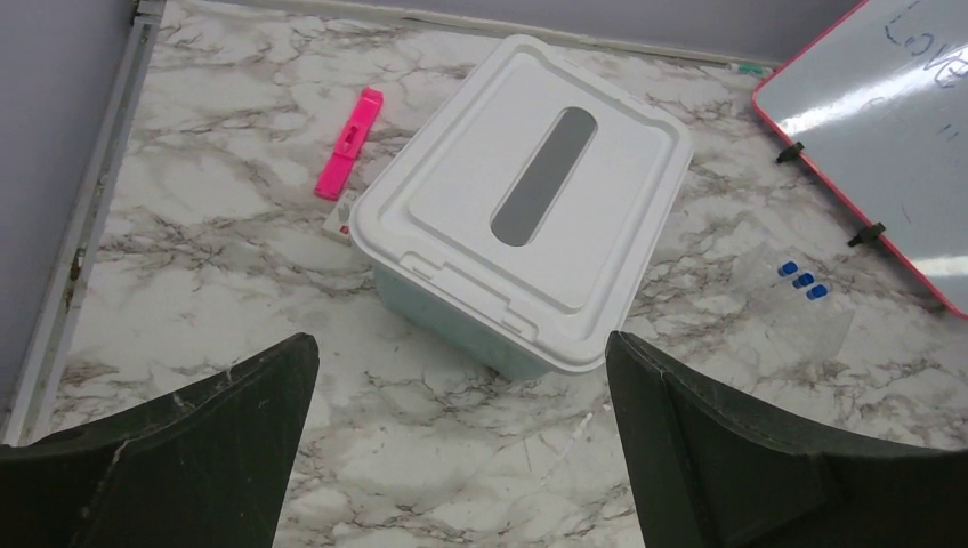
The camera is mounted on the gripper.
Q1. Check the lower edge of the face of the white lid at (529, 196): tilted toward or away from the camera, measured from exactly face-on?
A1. Toward the camera

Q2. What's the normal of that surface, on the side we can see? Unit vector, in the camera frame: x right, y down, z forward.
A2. x=0.20, y=-0.45, z=-0.87

